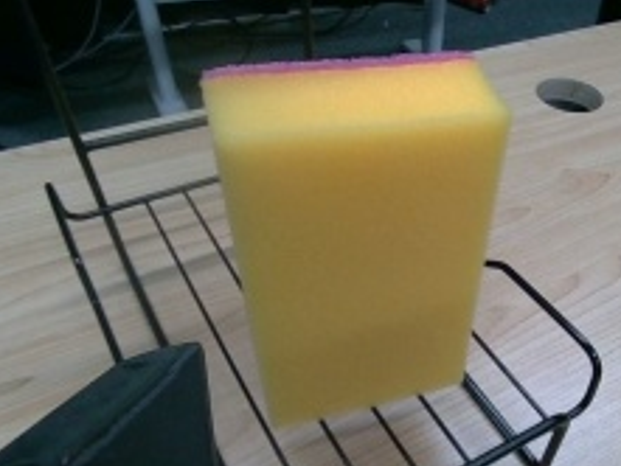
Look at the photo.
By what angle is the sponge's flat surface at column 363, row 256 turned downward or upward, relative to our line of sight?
39° down
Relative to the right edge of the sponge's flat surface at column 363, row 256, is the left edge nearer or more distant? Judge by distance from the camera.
Nearer
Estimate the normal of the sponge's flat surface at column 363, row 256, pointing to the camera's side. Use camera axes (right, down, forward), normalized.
[0.14, 0.58, -0.80]
